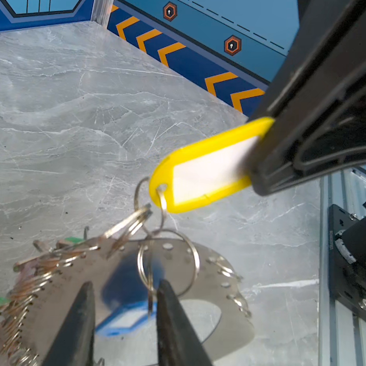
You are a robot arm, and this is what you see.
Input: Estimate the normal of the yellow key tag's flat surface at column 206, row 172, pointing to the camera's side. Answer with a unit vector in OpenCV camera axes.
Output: (0.51, 0.51, -0.69)
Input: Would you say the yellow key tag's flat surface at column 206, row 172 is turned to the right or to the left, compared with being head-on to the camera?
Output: right
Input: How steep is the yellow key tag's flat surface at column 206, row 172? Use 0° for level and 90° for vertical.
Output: 71°
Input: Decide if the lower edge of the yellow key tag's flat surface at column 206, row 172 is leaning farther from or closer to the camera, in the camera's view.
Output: farther
